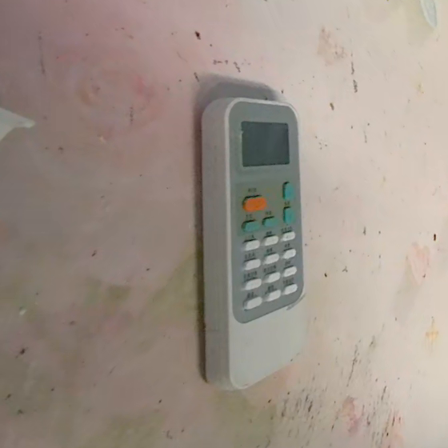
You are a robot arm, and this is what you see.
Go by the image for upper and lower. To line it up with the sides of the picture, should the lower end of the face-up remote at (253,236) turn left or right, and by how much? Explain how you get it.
Ends: lower (256,384); upper (251,97)
Result: Turn it 1° left
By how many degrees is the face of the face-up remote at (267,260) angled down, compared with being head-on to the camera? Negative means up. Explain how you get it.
Normal (right, down, forward): (0.77, -0.03, -0.64)
Result: -1
